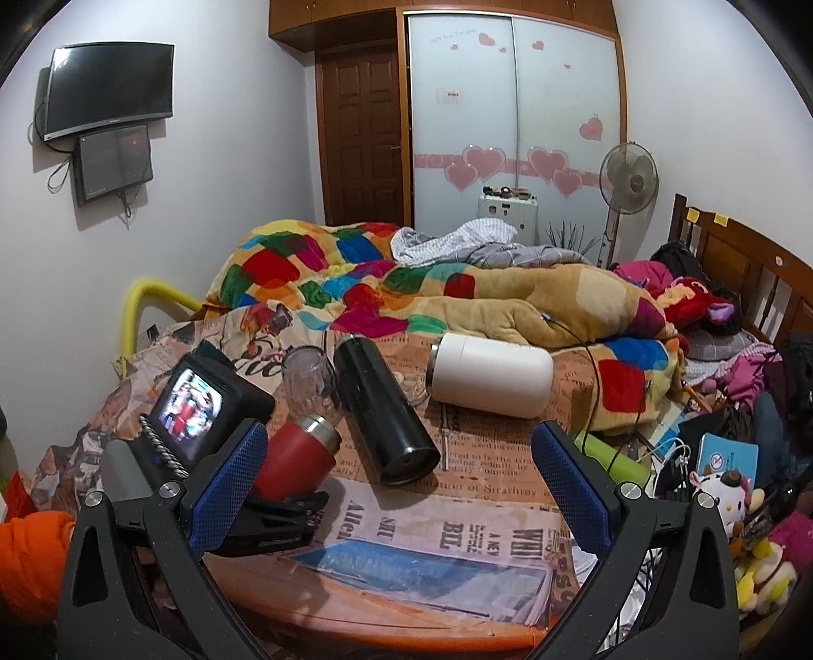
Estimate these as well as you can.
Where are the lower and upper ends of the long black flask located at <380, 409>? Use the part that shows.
<416, 480> and <346, 336>
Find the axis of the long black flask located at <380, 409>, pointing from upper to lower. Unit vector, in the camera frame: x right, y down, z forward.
(0.39, 0.52, -0.76)
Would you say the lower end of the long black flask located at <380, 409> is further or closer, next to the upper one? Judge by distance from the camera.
Closer
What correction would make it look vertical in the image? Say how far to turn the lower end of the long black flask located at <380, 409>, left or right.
Turn it left by 26°
